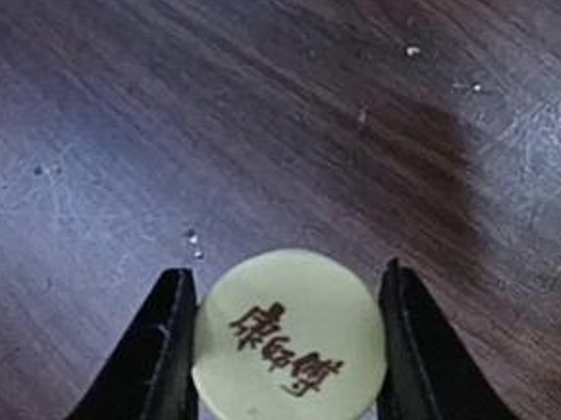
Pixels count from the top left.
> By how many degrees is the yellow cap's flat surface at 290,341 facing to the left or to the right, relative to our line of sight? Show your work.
Normal (right, down, forward): x=-0.07, y=-0.33, z=-0.94
Result: 3 deg left.
